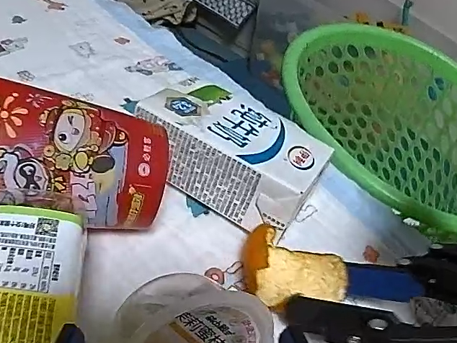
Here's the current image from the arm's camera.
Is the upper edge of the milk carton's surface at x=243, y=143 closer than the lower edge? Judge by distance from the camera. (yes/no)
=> No
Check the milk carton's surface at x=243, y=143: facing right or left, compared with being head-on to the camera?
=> Right
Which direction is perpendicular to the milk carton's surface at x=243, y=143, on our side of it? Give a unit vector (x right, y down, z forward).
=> x=0.29, y=-0.76, z=-0.59
